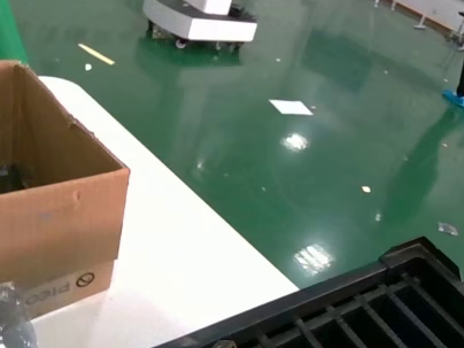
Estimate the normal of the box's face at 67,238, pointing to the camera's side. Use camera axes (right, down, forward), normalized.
(0.60, 0.55, -0.58)
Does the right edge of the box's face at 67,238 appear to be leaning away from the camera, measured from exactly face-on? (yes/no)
yes
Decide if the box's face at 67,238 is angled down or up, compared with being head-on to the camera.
down
